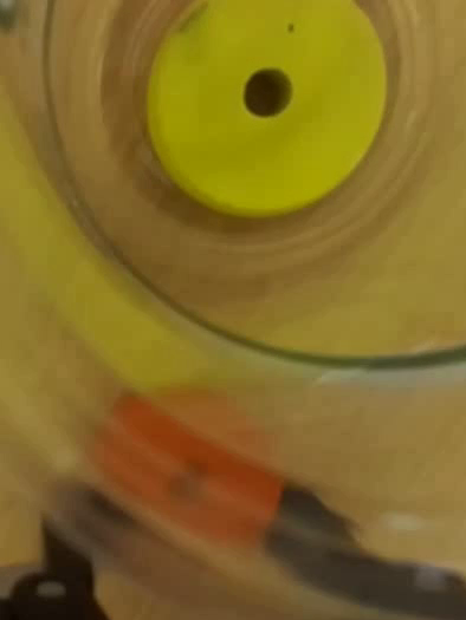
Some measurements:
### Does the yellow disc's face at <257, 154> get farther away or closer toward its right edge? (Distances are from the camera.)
Farther away.

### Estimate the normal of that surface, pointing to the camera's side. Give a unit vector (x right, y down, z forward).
[0.20, 0.17, -0.96]

